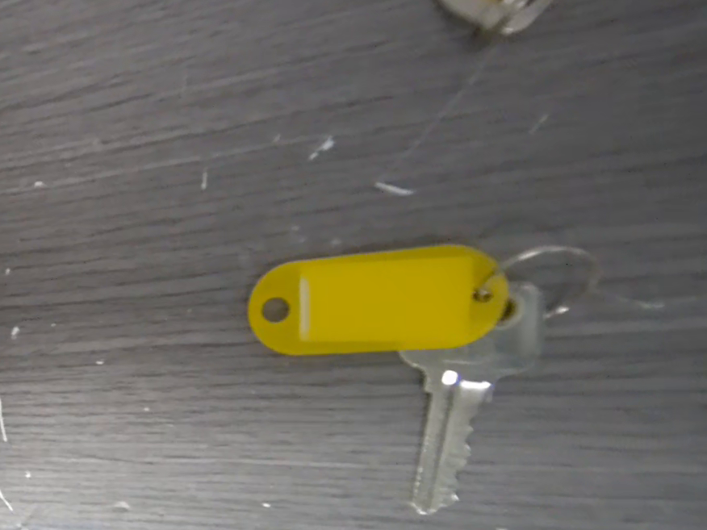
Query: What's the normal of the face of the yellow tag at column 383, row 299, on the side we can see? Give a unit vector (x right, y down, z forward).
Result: x=0.23, y=-0.04, z=-0.97
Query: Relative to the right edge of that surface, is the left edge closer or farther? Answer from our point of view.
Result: Closer.
